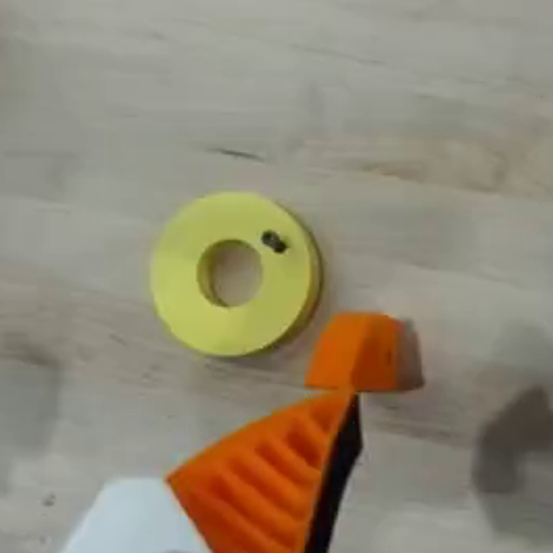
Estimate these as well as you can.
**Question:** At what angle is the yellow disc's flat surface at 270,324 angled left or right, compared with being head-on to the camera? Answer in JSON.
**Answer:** {"direction": "left", "degrees": 24}

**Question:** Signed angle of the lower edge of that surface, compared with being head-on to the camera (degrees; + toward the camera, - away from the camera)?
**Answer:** 7

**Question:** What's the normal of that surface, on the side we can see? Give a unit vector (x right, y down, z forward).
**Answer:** [-0.39, -0.17, -0.91]

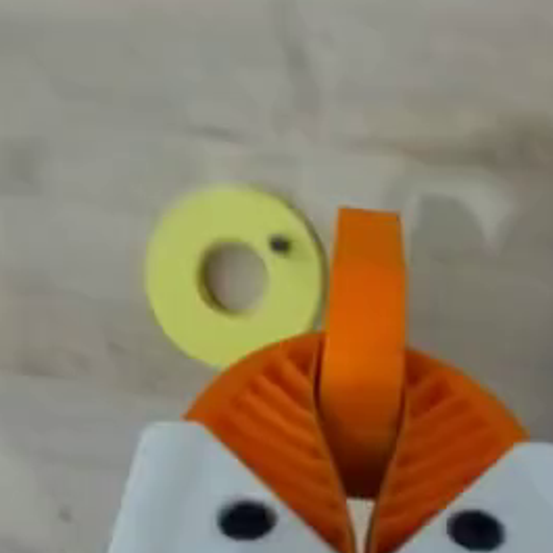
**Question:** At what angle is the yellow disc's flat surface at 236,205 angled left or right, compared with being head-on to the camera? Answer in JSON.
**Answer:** {"direction": "left", "degrees": 15}

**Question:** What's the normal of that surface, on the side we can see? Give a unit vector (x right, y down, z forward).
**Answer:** [-0.21, 0.07, -0.97]

